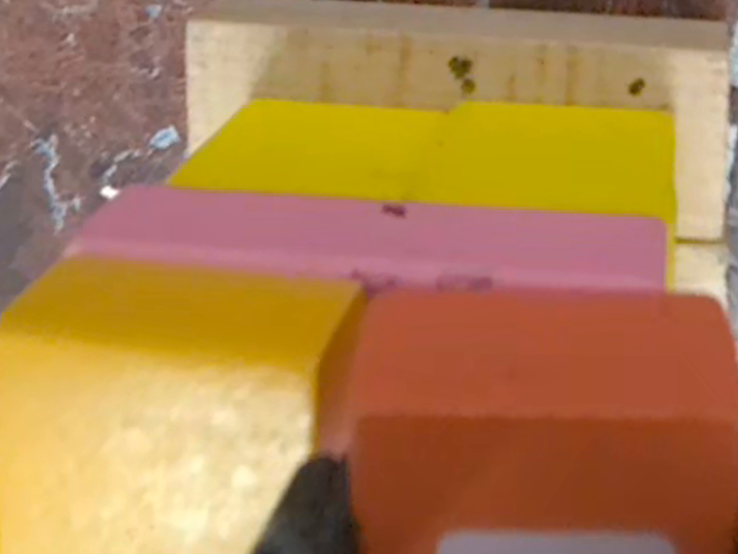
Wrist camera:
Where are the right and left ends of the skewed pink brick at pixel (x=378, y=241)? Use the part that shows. (x=669, y=262) and (x=71, y=219)
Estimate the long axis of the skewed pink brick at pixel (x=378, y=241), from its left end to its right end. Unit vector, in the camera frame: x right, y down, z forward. x=0.97, y=0.09, z=-0.20
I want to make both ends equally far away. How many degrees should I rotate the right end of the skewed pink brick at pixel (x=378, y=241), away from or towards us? turn it away from us by 12°
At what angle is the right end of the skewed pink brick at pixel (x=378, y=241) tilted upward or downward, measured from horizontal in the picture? downward by 4°
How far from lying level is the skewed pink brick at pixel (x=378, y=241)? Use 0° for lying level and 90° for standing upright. 2°
